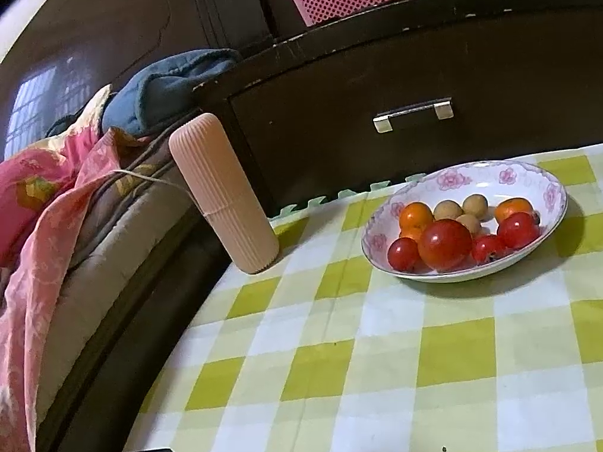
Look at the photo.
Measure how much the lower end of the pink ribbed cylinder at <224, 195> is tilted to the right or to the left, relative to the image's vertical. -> 26° to the right.
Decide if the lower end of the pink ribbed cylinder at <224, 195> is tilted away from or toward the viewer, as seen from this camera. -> Away from the viewer.
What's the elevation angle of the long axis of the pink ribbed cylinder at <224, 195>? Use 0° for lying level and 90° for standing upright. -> 85°.
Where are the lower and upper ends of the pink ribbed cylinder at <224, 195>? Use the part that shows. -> <263, 269> and <189, 120>
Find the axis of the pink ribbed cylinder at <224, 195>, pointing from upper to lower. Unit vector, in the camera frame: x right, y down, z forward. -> [0.39, 0.82, 0.43]
